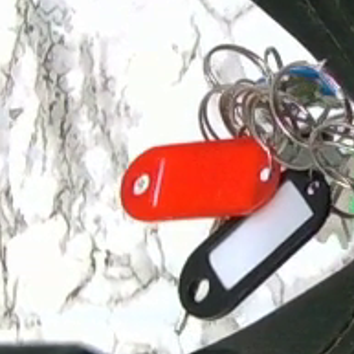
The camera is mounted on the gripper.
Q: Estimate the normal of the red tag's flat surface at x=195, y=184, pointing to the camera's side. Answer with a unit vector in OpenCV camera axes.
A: (-0.62, -0.19, -0.76)
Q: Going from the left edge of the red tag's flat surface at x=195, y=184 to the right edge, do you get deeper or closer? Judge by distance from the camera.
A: closer
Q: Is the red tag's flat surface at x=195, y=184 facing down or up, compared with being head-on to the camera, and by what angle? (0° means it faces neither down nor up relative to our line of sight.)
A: up by 13°
